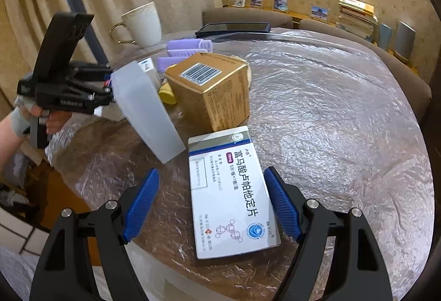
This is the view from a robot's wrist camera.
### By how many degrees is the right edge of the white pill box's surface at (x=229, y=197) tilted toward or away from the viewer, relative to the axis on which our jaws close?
10 degrees toward.

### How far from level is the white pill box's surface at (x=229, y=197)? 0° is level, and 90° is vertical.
1 degree.

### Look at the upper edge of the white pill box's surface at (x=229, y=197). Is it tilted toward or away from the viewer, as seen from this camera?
Away.

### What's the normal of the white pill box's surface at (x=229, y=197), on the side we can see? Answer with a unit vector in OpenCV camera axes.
(-0.14, -0.53, -0.84)

